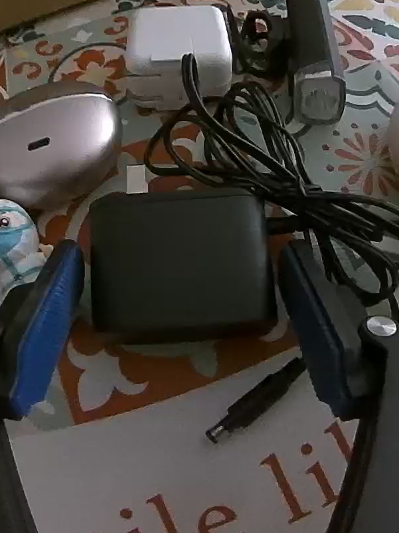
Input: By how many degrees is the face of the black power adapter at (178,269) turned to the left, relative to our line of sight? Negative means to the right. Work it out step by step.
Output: Normal (right, down, forward): (-0.01, -0.24, -0.97)
Result: 3
